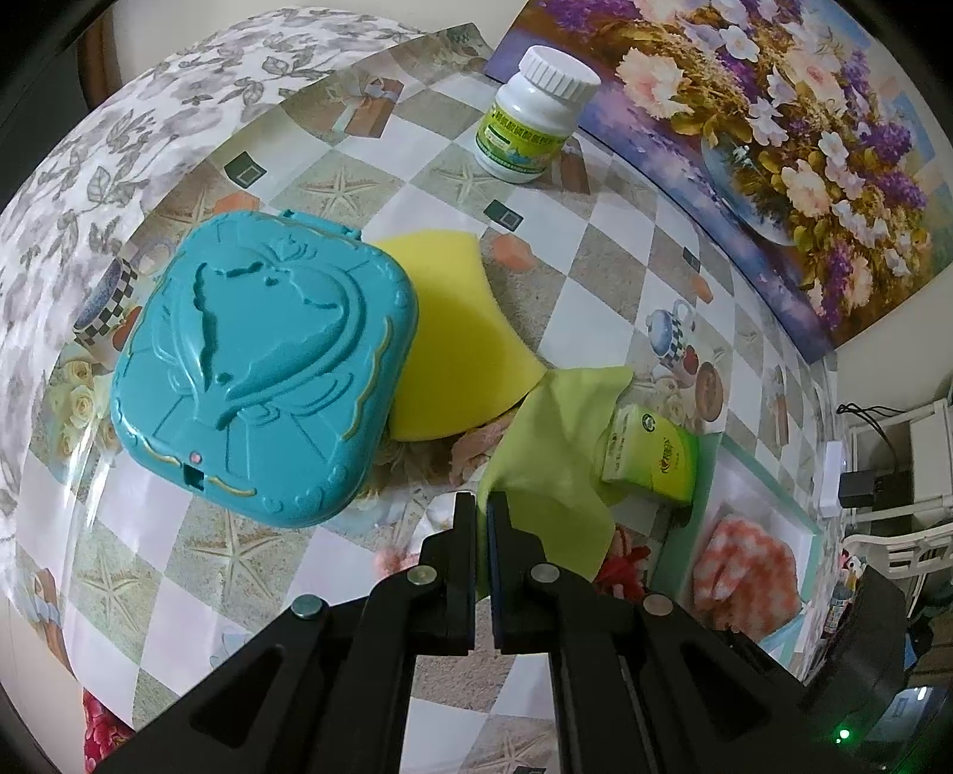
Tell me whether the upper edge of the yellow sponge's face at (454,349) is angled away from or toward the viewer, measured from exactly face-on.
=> Away from the viewer.
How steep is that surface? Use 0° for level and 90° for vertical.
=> 2°.
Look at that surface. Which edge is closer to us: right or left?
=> The left edge.
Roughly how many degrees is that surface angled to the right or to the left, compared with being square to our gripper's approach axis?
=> To the right by 21°.
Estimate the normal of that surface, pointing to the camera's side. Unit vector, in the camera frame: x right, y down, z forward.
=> (0.34, -0.22, -0.91)
